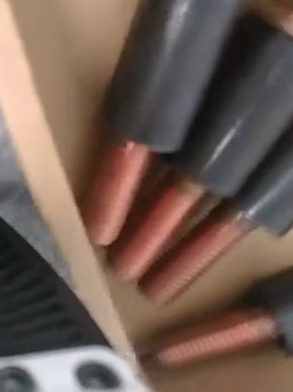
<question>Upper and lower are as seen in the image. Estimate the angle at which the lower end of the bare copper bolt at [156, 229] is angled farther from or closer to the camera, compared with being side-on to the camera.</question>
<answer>24° farther</answer>
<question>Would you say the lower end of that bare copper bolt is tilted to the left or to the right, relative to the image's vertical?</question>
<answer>left</answer>
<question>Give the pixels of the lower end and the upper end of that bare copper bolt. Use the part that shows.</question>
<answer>[119, 276] and [193, 181]</answer>
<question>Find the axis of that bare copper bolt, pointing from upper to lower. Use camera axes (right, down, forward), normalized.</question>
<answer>(-0.53, 0.76, 0.37)</answer>
